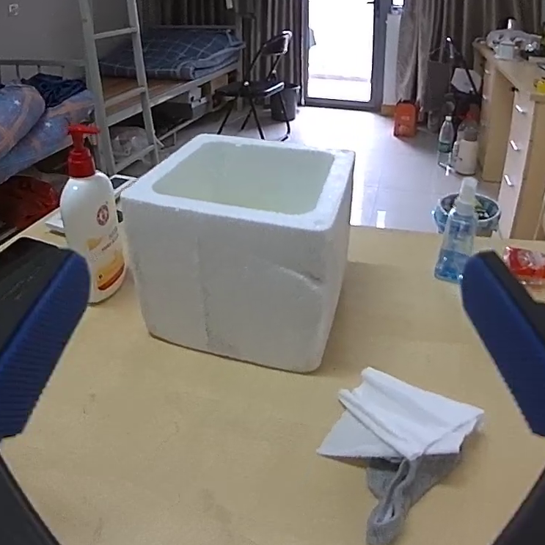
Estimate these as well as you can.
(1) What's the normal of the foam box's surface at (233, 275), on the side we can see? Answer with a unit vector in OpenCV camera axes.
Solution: x=-0.27, y=0.57, z=-0.77
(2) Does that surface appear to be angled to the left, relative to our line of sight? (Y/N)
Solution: Y
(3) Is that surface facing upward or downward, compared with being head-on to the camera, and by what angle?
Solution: Down by 38 deg.
